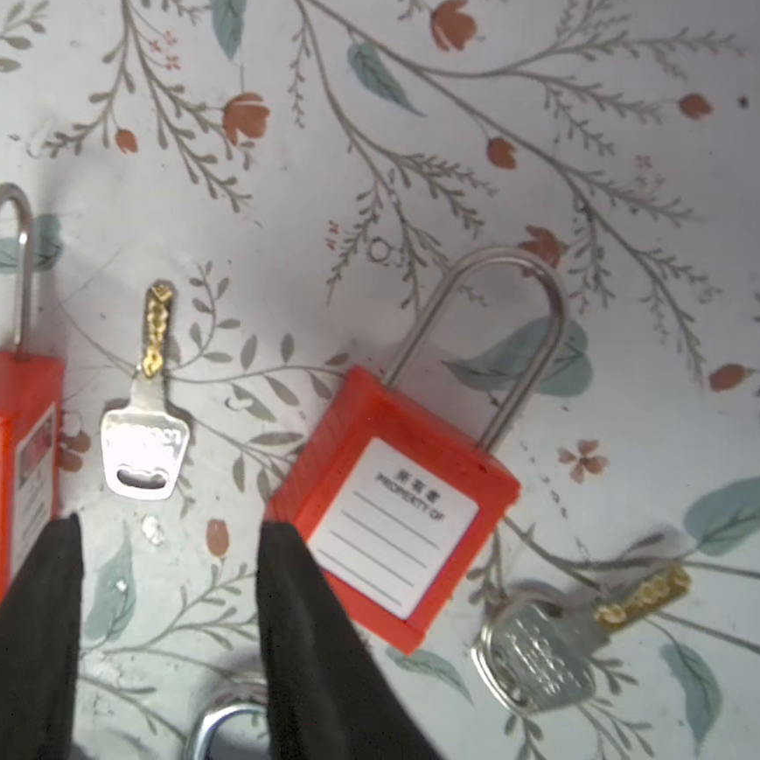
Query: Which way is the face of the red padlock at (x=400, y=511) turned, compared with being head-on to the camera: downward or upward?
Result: Downward
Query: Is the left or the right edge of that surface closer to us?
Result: The left edge
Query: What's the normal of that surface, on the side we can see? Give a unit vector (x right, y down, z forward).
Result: (0.21, 0.30, -0.93)
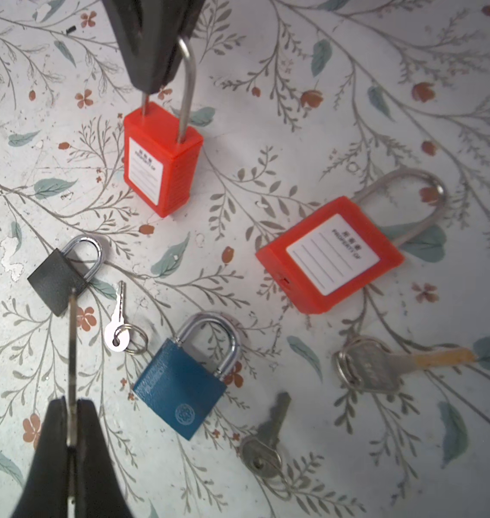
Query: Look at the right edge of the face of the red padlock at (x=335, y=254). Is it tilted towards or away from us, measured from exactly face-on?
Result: Away from us
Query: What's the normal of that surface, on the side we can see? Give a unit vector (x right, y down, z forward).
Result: (0.28, -0.14, -0.95)
